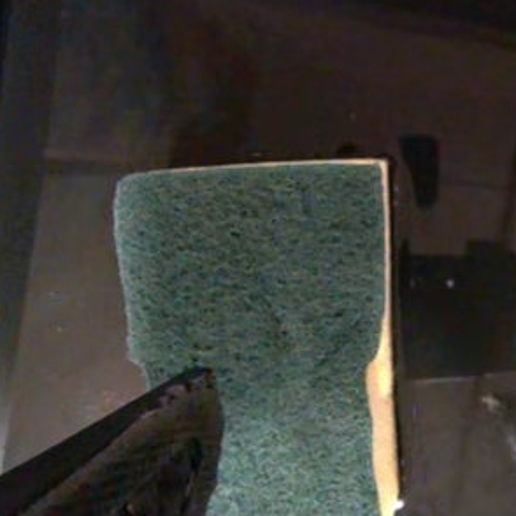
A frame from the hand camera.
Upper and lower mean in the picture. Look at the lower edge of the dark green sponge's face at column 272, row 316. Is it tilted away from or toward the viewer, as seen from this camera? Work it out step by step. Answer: Normal (right, down, forward): x=-0.26, y=0.09, z=-0.96
Result: Away
